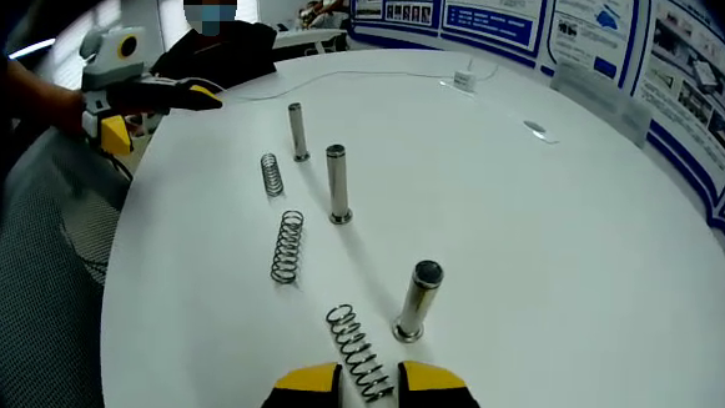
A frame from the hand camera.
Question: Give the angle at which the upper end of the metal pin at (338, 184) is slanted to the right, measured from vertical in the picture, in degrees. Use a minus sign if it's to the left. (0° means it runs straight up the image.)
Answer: -5

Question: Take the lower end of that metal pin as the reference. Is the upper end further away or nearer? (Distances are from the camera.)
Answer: nearer

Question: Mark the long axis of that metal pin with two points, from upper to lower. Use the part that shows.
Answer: (335, 145) and (342, 223)

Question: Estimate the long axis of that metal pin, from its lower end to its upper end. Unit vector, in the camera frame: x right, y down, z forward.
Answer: (-0.01, -0.73, -0.68)

